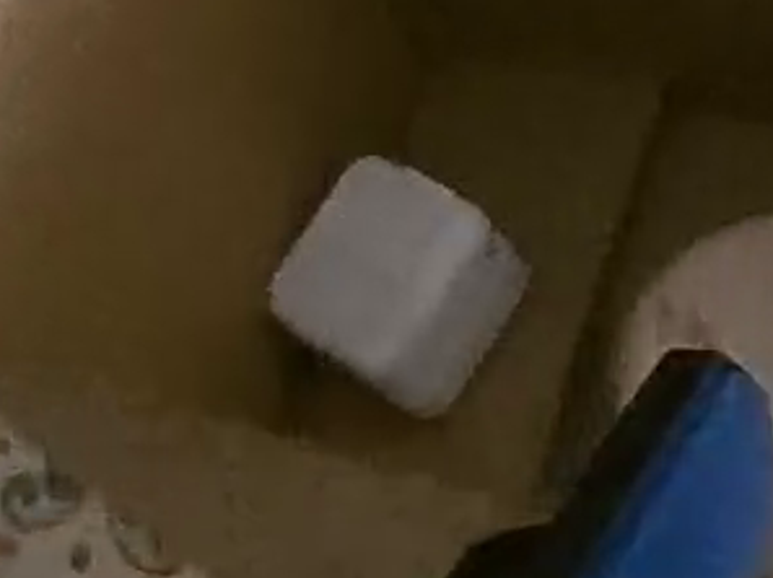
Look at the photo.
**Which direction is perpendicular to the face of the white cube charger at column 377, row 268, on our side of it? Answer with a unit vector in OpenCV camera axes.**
x=-0.43, y=-0.39, z=-0.82

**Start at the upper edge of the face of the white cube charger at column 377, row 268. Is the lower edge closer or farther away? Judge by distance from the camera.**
closer

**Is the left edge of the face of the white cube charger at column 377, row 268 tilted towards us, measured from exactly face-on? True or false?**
false

